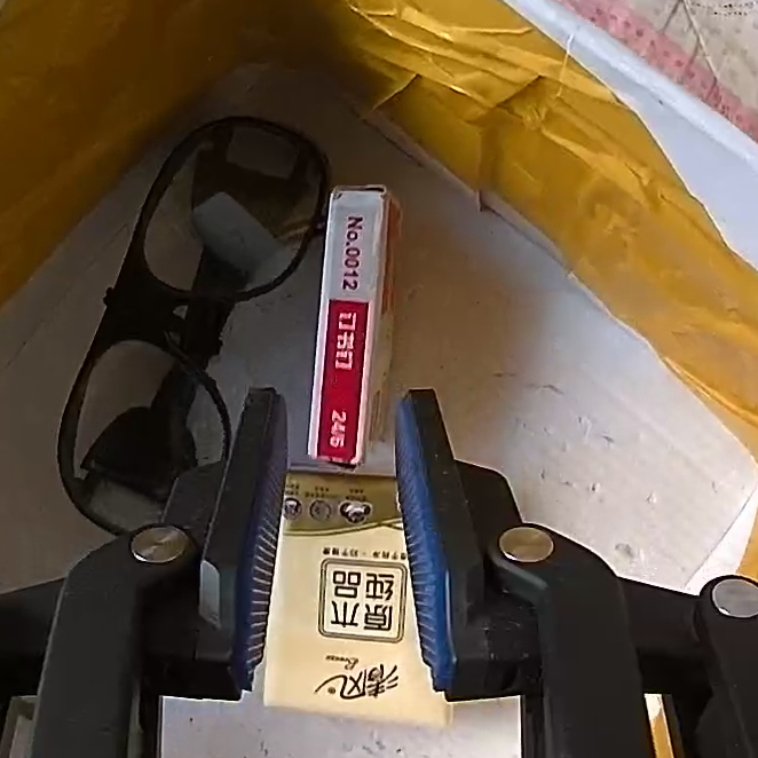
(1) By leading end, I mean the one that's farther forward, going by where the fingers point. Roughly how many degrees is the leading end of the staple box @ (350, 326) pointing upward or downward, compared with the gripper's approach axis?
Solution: Upward by 71°.
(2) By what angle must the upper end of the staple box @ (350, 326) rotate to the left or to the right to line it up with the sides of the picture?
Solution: Turn it to the left by 5°.
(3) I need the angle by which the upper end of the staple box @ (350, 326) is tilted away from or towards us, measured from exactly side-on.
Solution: Towards us by 4°.
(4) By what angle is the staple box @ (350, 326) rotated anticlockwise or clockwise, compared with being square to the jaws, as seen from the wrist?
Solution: Clockwise by 6°.
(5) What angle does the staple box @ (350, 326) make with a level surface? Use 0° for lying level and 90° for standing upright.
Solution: 10°.
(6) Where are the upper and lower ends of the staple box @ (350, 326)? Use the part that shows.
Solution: (363, 184) and (336, 468)
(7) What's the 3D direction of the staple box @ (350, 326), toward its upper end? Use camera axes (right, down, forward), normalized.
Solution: x=0.10, y=-0.99, z=-0.13
